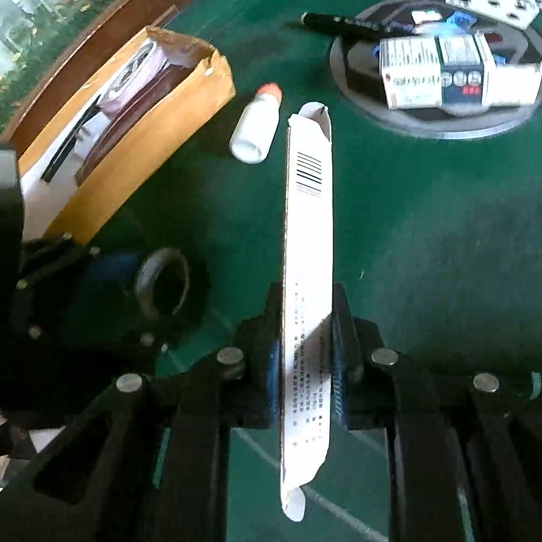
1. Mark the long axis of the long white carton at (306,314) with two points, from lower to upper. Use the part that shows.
(302,521) and (310,102)
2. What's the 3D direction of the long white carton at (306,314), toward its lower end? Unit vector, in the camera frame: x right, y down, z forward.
[-0.04, 0.99, -0.12]
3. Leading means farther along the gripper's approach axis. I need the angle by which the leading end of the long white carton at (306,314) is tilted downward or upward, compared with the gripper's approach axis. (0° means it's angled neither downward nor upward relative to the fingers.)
Up by 57 degrees
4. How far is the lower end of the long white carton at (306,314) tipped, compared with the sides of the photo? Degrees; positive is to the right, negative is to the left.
-1
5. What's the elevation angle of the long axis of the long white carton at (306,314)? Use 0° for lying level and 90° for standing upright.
9 degrees
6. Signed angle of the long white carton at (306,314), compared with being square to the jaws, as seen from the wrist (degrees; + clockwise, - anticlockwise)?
1
